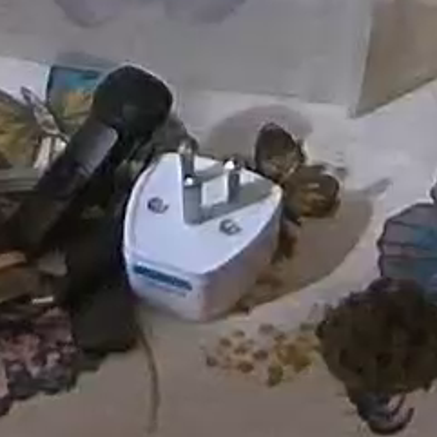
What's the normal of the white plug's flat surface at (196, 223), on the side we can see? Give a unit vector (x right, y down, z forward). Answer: (-0.02, -0.53, -0.85)
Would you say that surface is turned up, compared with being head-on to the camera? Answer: yes
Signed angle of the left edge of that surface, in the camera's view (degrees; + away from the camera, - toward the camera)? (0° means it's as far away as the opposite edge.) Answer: 2
